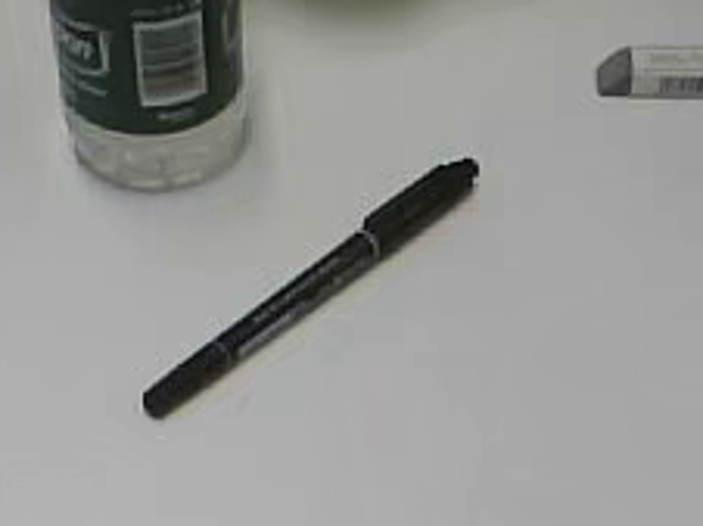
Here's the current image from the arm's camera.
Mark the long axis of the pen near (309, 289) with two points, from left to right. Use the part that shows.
(146, 411) and (476, 165)
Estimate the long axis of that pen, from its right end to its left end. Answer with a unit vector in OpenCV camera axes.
(-0.70, 0.52, -0.49)
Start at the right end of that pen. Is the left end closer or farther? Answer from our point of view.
closer
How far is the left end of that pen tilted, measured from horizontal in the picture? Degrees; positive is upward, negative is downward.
-37
